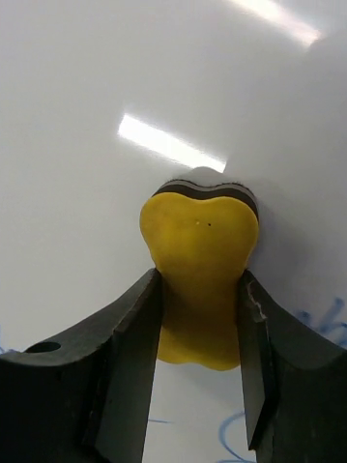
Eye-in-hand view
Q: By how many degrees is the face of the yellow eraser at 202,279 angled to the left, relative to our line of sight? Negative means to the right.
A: 7
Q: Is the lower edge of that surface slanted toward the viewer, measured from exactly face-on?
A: no
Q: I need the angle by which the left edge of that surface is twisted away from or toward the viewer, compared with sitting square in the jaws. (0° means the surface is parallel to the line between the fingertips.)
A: 4 degrees away
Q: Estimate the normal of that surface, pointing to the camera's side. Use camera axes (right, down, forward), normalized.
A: [-0.17, 0.44, -0.88]
